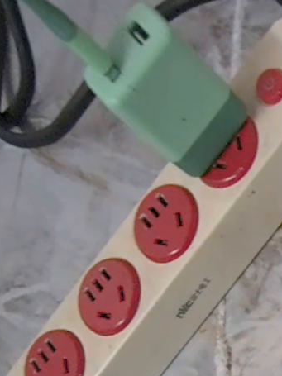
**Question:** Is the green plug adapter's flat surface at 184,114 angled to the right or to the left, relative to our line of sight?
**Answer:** to the right

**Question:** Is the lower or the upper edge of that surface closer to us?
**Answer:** the upper edge

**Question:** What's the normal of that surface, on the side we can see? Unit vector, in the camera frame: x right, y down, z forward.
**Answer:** [0.37, 0.44, -0.82]

